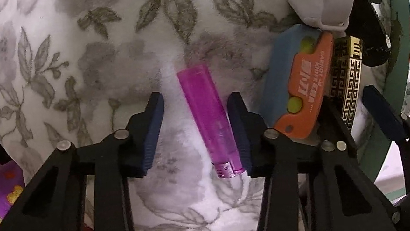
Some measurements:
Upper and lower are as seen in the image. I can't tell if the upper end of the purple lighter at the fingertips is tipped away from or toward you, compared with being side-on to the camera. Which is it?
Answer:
Toward me.
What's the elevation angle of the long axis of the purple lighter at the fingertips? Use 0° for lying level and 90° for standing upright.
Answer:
2 deg.
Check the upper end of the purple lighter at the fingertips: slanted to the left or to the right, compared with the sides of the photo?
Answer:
To the left.
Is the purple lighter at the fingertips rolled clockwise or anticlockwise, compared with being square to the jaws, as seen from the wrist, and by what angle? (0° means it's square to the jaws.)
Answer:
21 deg anticlockwise.
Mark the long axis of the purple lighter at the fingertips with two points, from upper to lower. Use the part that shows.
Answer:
(x=192, y=66) and (x=231, y=177)
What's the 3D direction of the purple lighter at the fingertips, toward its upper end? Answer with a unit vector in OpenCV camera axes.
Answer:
(-0.33, -0.92, -0.20)
